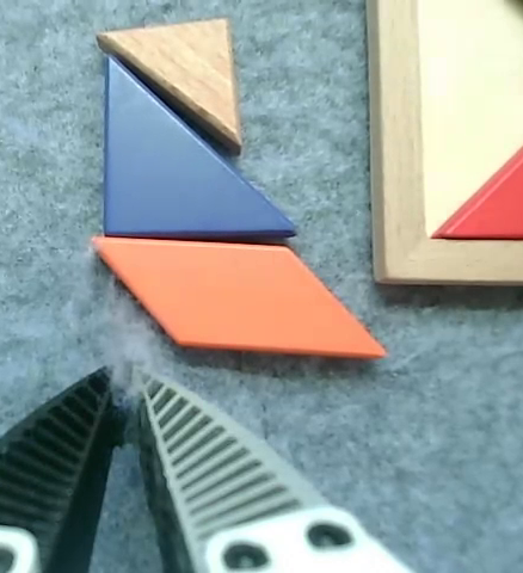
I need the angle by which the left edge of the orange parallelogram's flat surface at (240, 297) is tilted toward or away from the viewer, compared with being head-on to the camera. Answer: Toward the viewer by 6 degrees.
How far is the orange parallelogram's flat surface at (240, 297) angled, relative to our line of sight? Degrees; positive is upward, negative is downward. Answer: 7
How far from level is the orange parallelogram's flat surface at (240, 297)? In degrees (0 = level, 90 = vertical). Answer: 1 degree.
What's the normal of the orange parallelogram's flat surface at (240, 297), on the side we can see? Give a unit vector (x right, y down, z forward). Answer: (0.14, -0.14, -0.98)
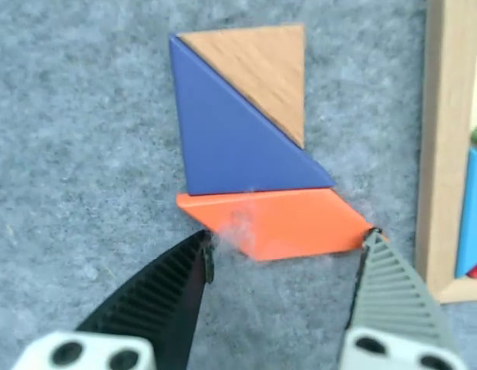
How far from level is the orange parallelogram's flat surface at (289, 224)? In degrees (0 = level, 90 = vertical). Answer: 5 degrees.
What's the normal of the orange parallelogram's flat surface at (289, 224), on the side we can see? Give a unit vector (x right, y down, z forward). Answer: (0.03, 0.46, -0.89)
